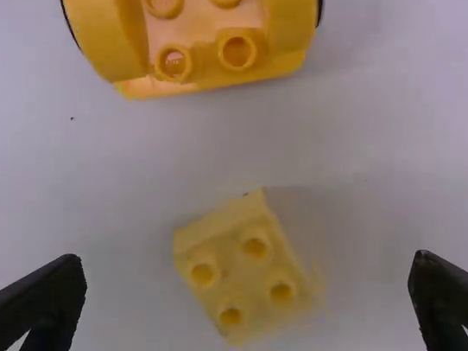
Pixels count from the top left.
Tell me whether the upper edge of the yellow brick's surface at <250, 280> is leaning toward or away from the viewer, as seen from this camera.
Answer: Toward
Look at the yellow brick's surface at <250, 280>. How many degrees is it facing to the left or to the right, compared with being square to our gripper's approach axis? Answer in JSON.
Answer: {"direction": "right", "degrees": 5}
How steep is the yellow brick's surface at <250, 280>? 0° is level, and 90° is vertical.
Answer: 10 degrees
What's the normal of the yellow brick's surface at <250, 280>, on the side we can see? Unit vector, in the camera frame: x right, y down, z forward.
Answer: (0.05, 0.13, -0.99)
